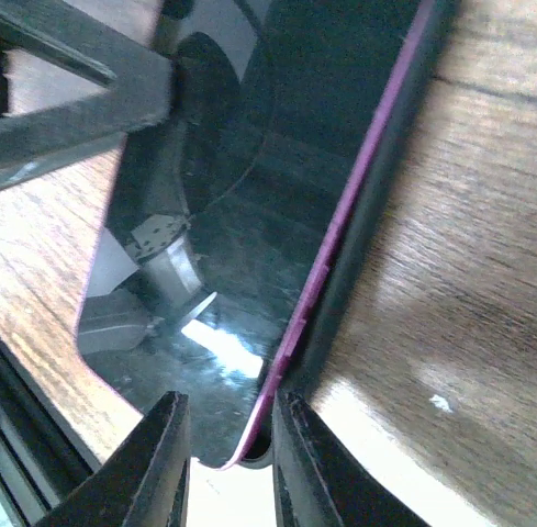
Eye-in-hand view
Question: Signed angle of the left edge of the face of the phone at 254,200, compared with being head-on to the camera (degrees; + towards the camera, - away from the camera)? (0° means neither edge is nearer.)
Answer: -34

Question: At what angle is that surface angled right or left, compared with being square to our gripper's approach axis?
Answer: left by 38°

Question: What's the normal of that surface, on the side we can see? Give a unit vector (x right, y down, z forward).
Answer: x=-0.52, y=0.07, z=-0.85

